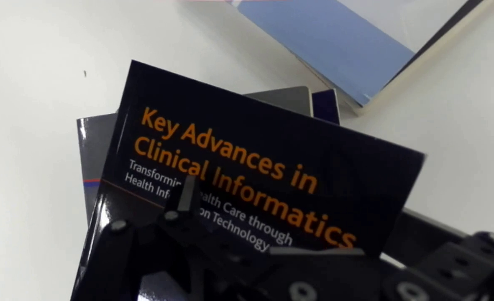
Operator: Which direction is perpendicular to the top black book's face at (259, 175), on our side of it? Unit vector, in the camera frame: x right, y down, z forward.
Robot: x=-0.26, y=0.04, z=-0.97
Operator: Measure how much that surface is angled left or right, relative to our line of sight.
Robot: 13 degrees left.
